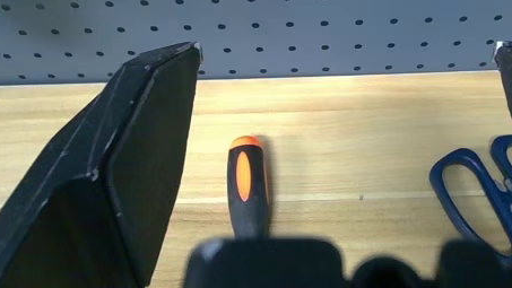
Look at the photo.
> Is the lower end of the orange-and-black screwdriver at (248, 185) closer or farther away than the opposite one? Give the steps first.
Ends: lower (251, 238); upper (245, 136)
Axis, upper to lower (right, down, forward): (0.08, 0.92, -0.38)
Result: Closer
